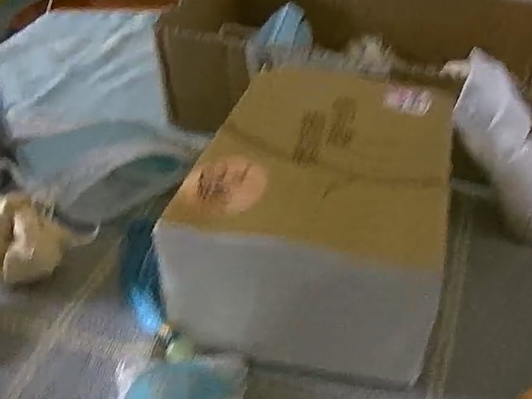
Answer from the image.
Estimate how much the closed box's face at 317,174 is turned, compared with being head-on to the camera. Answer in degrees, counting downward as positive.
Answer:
-55
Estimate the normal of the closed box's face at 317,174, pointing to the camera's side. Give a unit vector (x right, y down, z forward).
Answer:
(-0.01, -0.79, -0.61)
